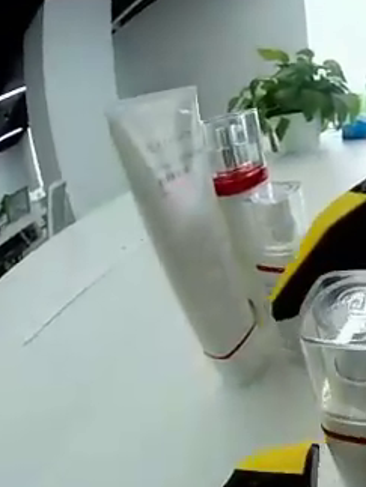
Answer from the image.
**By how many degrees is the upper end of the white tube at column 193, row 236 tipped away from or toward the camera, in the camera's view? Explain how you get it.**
Ends: upper column 156, row 88; lower column 251, row 379
Axis, lower to upper (right, down, forward): (-0.34, -0.90, -0.28)
Result: 20° toward the camera

